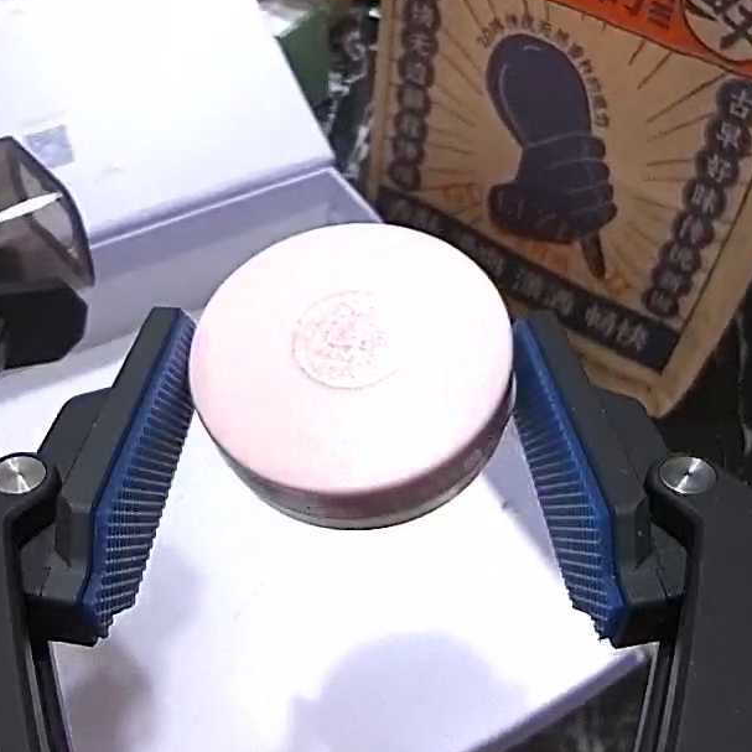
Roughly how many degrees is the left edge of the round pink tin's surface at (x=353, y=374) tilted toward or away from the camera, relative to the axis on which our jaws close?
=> away from the camera by 6°
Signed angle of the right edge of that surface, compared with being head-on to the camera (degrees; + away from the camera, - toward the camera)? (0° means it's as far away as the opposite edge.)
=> -7
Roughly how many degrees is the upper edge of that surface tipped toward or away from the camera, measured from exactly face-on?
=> away from the camera by 29°
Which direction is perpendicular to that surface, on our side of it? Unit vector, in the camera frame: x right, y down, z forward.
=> [-0.08, -0.48, -0.87]
